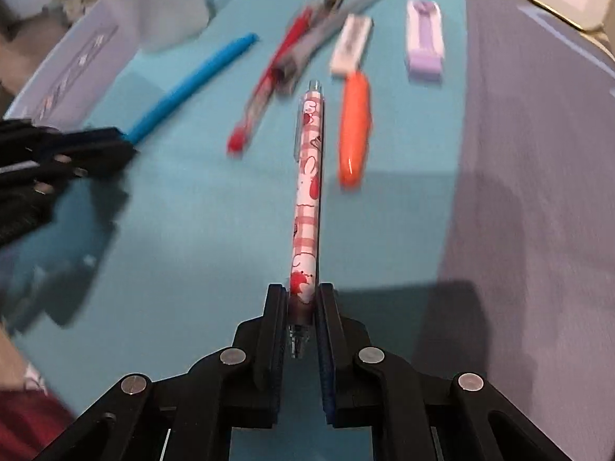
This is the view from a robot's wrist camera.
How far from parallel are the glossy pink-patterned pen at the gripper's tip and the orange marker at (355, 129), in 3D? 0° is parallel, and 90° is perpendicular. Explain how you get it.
Ends: lower (298, 358); upper (313, 80)
Axis, upper to lower (right, down, forward): [-0.05, 0.94, -0.34]
Other ends: upper (359, 70); lower (349, 187)
Other axis, lower to upper: [0.14, -0.97, 0.22]
Result: 9°
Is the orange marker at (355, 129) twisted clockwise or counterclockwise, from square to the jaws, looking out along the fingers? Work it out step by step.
Ends: upper (359, 70); lower (349, 187)
Axis, lower to upper (right, down, forward): [0.14, -0.97, 0.22]
Fingers: [-0.03, -0.32, 0.95]
Result: Clockwise
